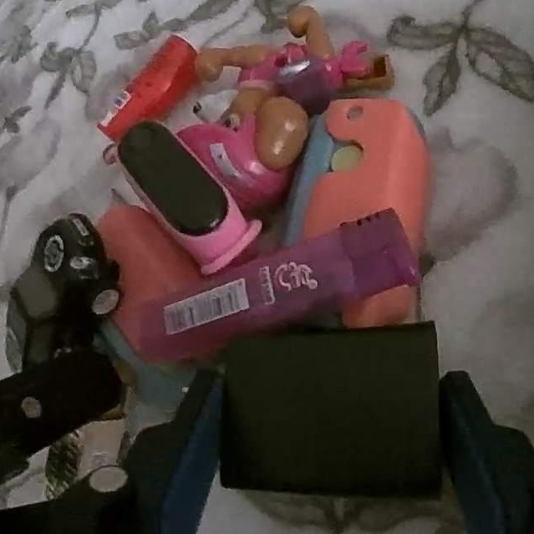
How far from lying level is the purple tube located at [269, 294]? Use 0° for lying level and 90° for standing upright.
1°.
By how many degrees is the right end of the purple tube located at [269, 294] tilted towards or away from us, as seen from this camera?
Towards by 23°.
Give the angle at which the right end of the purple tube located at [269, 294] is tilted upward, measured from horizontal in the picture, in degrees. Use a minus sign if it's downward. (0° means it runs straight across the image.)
20
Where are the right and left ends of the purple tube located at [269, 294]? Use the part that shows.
[410, 242] and [128, 343]
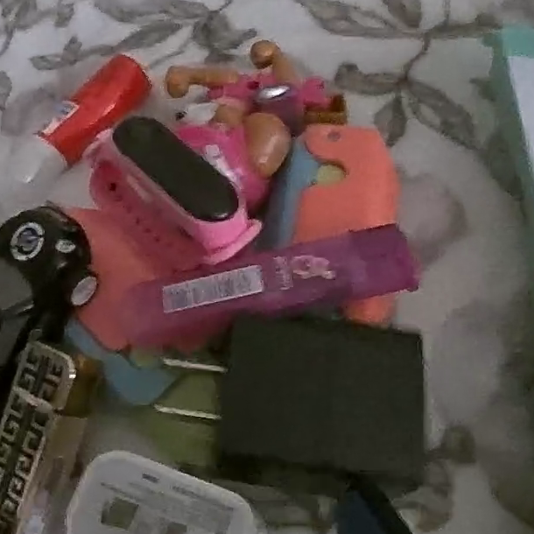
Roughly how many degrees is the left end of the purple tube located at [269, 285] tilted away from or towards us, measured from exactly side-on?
Towards by 1°.
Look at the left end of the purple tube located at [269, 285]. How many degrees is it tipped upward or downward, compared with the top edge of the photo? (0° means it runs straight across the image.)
Down by 13°.
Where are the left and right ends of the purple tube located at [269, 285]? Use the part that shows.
[122, 320] and [415, 252]
